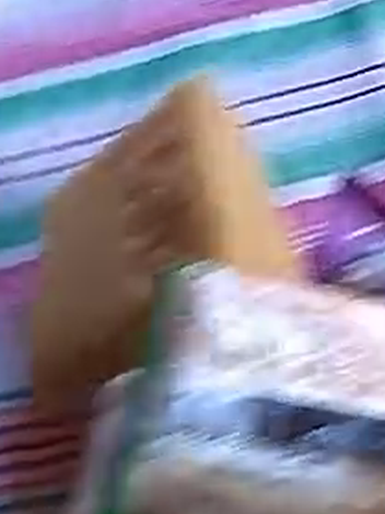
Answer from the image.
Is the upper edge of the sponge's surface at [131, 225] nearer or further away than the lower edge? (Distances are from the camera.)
Further away.

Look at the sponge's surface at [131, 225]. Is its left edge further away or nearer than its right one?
Further away.

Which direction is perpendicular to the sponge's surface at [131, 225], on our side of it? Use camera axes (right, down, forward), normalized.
x=-0.68, y=-0.47, z=-0.56

